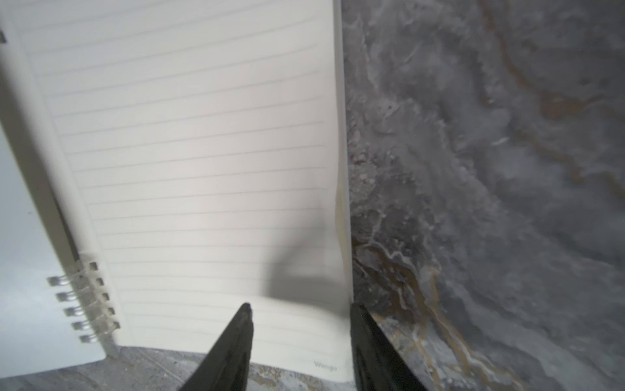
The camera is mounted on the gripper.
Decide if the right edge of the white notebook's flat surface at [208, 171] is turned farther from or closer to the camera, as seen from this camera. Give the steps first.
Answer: Normal (right, down, forward): (-0.11, 0.29, -0.95)
Result: Closer to the camera
